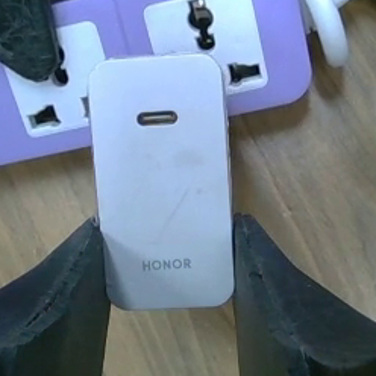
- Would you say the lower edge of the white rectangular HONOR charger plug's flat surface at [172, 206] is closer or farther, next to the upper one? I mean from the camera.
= farther
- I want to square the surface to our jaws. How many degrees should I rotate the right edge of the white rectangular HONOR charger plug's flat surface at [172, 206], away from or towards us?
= turn it 1 deg towards us
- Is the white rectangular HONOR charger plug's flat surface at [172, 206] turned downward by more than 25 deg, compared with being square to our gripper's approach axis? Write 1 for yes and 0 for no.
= 0
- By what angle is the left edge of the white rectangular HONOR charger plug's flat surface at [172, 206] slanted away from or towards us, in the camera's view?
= 1 deg away
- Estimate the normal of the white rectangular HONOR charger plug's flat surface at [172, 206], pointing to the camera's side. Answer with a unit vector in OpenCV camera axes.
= [0.00, 0.23, -0.97]
